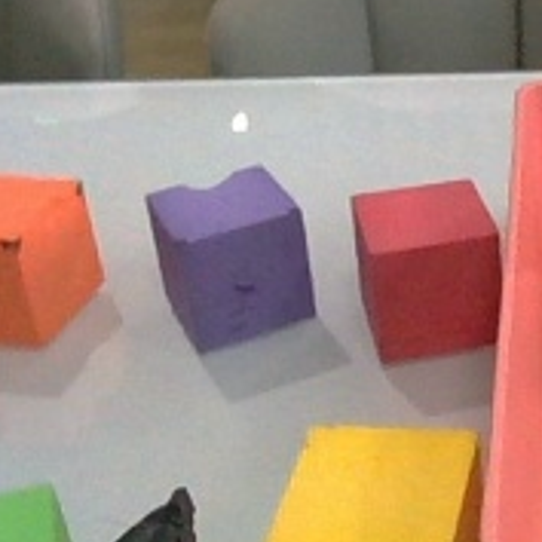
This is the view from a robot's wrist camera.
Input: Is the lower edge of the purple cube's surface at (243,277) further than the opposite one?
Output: yep
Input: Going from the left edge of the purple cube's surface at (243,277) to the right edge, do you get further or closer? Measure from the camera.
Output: further
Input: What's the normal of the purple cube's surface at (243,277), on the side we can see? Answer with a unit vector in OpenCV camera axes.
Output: (0.30, 0.47, -0.83)
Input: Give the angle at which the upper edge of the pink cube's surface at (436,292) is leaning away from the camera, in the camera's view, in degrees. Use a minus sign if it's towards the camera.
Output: -33
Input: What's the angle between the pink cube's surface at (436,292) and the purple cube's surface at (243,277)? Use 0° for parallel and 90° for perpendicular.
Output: 15 degrees
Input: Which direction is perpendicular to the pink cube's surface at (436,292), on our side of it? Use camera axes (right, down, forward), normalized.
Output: (0.05, 0.52, -0.85)
